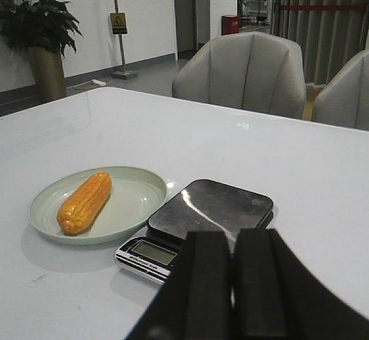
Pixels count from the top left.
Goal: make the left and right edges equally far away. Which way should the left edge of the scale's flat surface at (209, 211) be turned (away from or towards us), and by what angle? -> Turn it towards us by 1 deg.
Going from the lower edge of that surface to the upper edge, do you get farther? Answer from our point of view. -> Yes.
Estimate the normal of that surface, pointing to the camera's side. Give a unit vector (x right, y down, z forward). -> (-0.04, -0.88, -0.48)
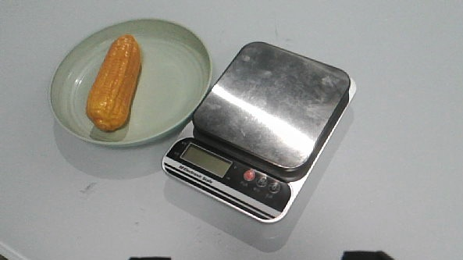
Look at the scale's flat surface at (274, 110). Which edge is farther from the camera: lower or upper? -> Upper.
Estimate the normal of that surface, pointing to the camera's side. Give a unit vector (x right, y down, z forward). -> (-0.12, -0.58, -0.81)
